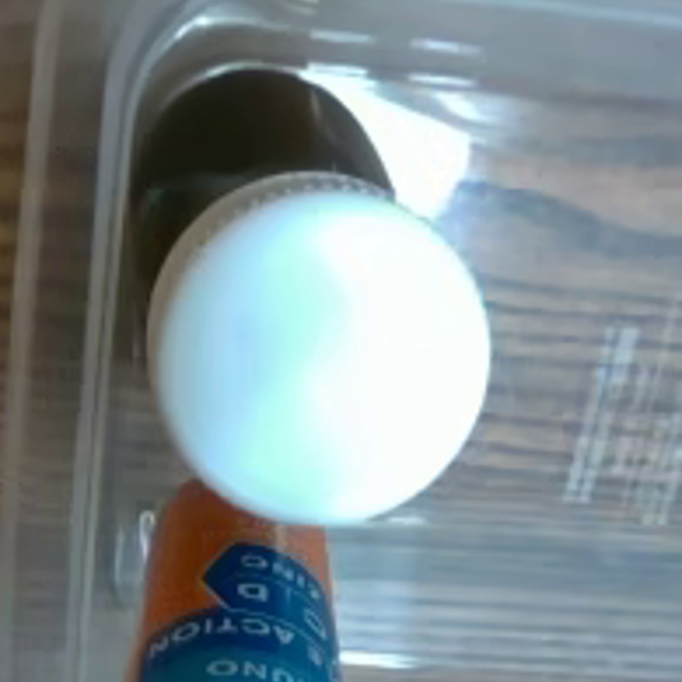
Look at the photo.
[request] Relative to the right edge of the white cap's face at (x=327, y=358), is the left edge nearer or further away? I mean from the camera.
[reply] nearer
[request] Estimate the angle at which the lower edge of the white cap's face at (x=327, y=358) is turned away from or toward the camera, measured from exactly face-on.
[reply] 8 degrees away
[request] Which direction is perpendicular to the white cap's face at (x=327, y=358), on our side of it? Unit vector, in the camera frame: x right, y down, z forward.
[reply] (0.15, 0.13, -0.98)
